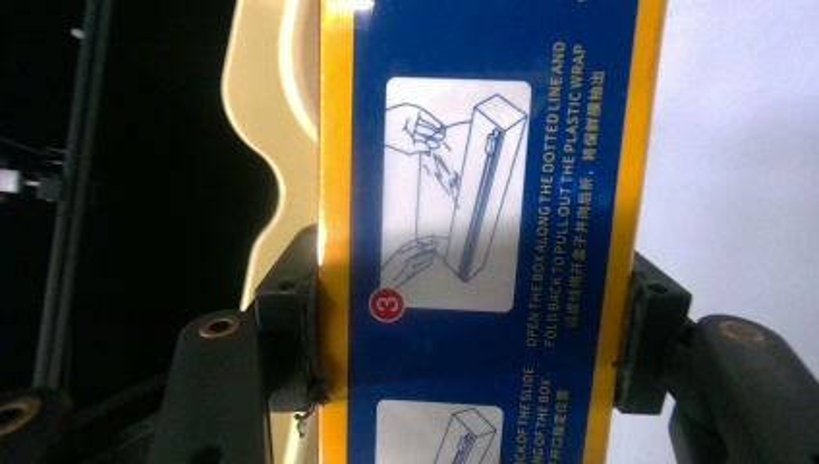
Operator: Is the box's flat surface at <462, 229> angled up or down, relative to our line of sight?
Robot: Down.
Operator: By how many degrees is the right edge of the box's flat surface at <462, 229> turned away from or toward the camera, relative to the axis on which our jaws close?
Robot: 6 degrees toward the camera.
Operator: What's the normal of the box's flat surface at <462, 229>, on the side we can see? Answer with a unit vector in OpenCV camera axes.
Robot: x=-0.10, y=0.18, z=-0.98
